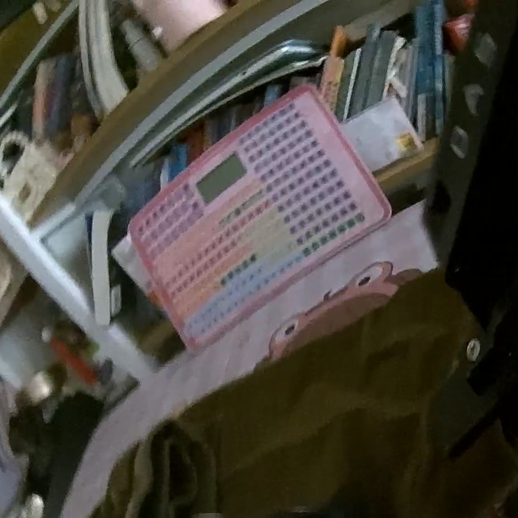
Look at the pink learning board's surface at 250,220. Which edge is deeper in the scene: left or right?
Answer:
Left
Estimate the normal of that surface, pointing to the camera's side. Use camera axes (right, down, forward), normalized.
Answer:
[-0.33, -0.03, -0.94]
